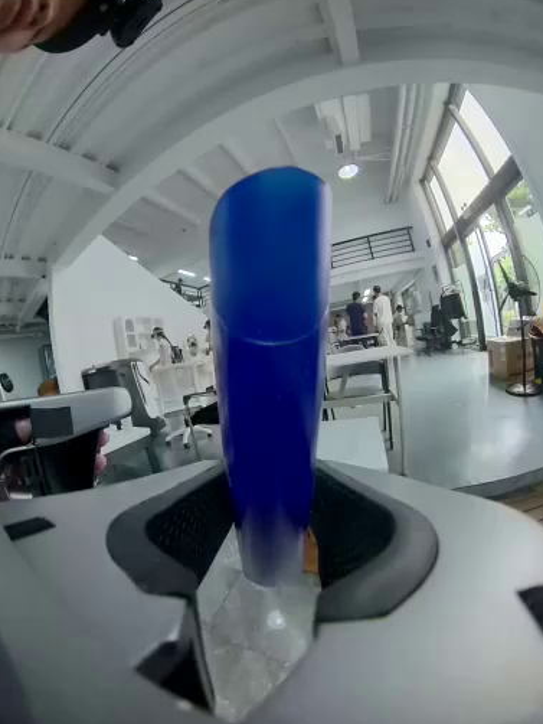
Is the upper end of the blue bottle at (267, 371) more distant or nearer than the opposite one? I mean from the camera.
nearer

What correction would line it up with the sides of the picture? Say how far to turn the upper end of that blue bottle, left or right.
turn it 1 degree left

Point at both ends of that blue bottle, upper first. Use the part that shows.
(271, 166) and (267, 583)

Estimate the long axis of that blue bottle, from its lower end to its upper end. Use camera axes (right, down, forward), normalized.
[0.02, -0.96, -0.29]

